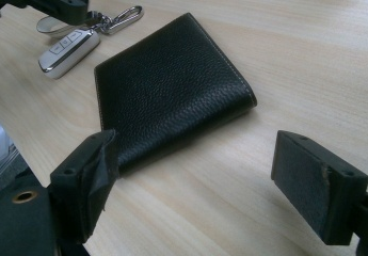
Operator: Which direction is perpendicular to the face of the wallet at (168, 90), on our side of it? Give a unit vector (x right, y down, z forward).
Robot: x=-0.35, y=-0.46, z=-0.81
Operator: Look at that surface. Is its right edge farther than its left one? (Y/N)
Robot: N
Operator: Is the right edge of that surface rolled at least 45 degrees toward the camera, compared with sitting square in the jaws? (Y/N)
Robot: N
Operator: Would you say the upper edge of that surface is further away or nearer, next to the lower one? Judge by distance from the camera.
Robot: further away
